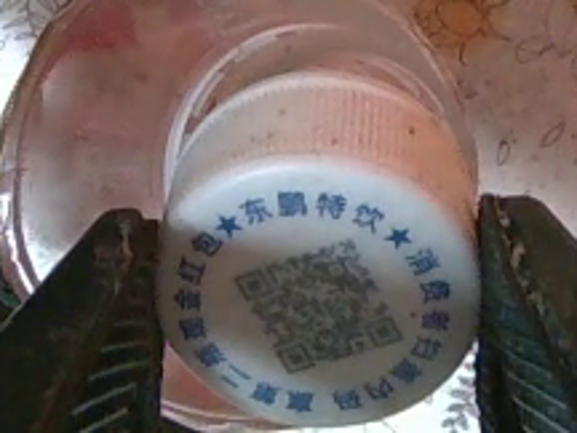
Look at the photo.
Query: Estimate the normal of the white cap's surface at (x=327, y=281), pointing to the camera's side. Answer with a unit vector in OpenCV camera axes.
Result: (-0.04, 0.57, -0.82)
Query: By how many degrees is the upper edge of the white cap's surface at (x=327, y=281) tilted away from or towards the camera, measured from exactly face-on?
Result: 38° towards
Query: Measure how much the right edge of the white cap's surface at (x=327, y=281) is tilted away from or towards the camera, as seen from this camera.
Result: 1° towards
